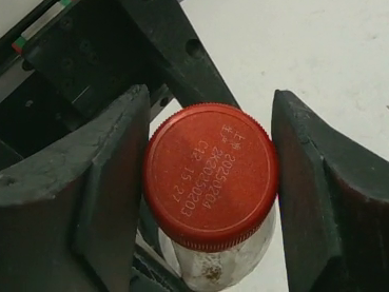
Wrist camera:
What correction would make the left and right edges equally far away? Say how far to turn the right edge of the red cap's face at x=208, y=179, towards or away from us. Turn it away from us by 1°
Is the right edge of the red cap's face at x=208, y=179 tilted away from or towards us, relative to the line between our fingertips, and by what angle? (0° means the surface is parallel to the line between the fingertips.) 0°
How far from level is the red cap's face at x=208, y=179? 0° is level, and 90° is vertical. 16°
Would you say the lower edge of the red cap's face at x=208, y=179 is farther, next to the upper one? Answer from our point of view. No
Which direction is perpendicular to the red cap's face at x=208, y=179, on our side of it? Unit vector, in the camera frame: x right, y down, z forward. (-0.04, -0.26, -0.96)
